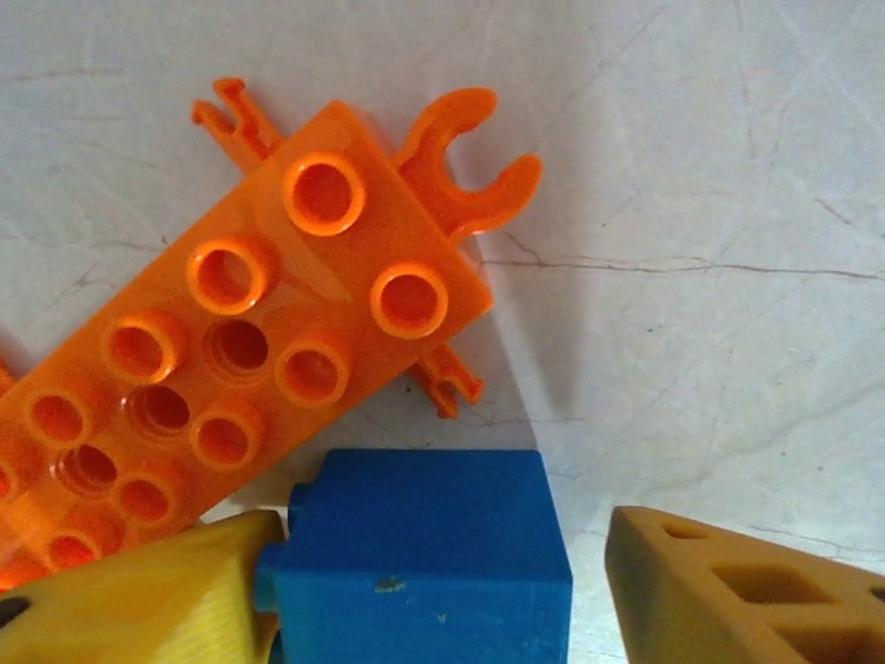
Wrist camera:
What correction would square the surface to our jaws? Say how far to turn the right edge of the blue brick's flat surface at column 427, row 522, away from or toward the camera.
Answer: 0 degrees.
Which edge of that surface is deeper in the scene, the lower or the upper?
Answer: Upper.
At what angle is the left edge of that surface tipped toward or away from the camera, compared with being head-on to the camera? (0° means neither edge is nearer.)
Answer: 2 degrees away.
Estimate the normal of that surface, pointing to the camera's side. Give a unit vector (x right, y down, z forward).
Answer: [-0.01, -0.95, -0.32]
